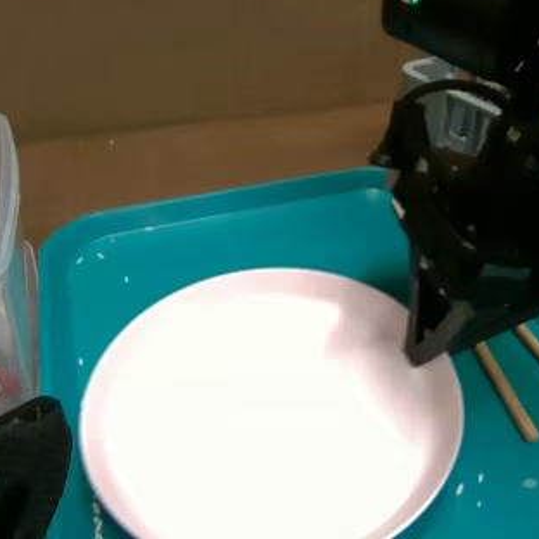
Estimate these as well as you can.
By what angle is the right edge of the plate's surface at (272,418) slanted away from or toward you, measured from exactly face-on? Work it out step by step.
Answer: Normal (right, down, forward): x=-0.02, y=-0.78, z=-0.62
Result: 2° toward
